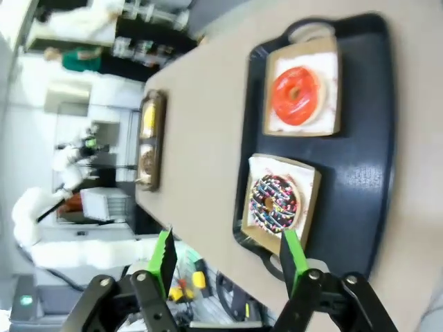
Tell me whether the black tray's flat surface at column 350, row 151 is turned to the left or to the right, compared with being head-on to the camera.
Left
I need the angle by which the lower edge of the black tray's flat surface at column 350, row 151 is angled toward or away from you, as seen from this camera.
Toward by 6 deg
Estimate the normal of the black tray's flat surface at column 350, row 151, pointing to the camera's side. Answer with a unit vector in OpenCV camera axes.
[-0.82, -0.04, -0.58]
